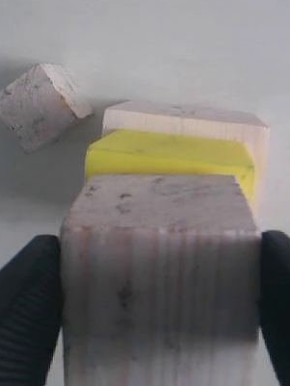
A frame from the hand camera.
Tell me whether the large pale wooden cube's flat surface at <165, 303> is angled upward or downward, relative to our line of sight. down
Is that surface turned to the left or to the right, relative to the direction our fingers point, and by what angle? 2 deg left
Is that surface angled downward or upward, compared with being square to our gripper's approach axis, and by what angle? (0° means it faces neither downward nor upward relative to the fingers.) 12 deg up
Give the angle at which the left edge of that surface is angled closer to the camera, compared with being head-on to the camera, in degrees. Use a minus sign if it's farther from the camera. 0
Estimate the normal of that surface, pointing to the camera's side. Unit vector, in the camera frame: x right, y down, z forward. [-0.03, 0.26, -0.96]
